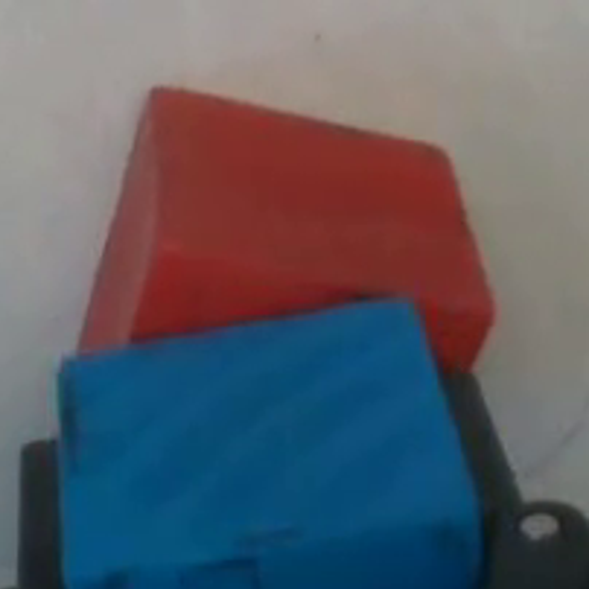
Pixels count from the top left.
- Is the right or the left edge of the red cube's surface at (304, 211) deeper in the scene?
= the right edge
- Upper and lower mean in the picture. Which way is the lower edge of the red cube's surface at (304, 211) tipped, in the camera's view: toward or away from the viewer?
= toward the viewer
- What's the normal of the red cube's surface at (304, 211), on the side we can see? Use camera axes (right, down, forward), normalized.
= (0.28, -0.84, -0.47)
